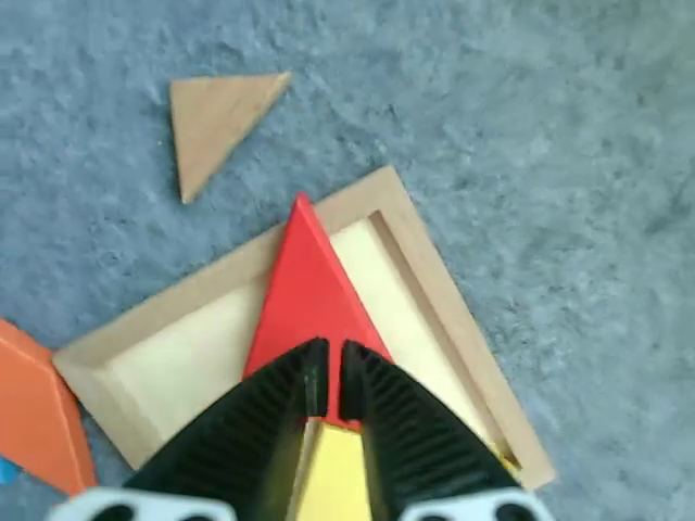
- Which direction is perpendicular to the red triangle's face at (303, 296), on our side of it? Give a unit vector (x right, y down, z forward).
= [-0.16, 0.06, -0.99]
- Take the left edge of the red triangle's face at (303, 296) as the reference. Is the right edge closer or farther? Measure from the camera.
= closer
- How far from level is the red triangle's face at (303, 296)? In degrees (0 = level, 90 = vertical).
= 14 deg
